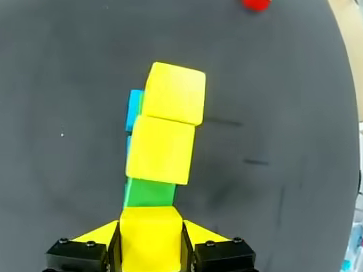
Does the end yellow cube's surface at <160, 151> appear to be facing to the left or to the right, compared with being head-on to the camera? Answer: Right
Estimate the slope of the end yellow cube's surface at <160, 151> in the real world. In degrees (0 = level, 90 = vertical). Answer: 0°
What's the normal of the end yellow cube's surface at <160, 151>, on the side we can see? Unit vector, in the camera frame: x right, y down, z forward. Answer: (0.26, -0.13, -0.96)
